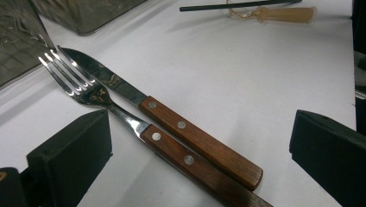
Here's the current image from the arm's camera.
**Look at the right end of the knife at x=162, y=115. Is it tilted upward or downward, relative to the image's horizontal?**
Down.

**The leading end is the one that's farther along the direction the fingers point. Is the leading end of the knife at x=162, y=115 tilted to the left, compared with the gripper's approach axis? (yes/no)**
Yes.

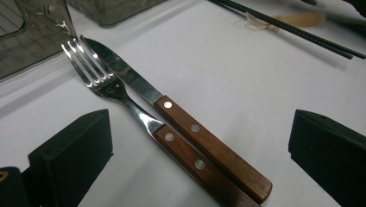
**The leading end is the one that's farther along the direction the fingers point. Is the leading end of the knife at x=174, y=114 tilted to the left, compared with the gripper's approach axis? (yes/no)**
Yes.

